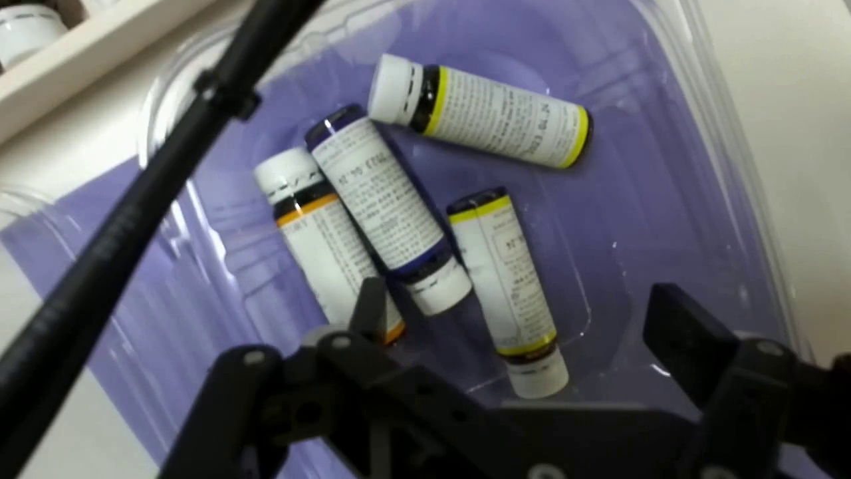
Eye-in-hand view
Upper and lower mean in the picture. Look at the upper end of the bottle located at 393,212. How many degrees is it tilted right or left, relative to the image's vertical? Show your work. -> Ends: upper 332,114; lower 451,307
Result: 32 deg left
